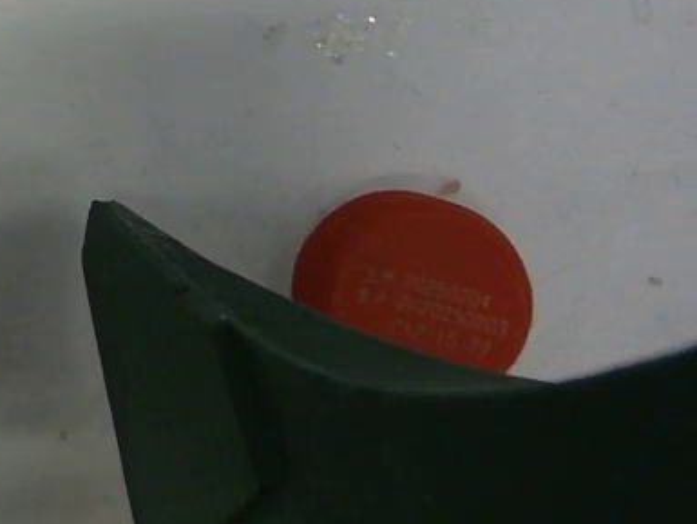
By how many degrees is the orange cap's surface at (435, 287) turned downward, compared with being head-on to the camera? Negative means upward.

14

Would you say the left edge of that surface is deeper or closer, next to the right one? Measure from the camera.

Closer.

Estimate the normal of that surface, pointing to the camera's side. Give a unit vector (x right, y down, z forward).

[0.37, 0.19, -0.91]

